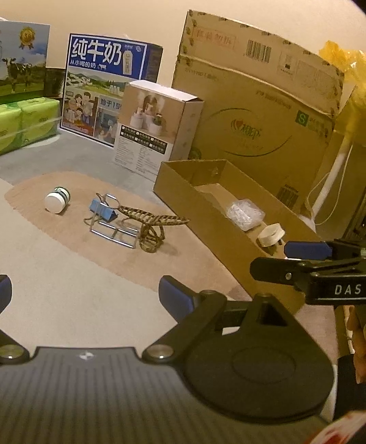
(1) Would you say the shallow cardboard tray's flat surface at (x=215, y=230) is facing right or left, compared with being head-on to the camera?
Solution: Left
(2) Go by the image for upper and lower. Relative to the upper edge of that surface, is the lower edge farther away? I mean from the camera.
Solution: Yes
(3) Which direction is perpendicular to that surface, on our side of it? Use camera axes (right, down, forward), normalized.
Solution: [-0.71, 0.19, -0.68]
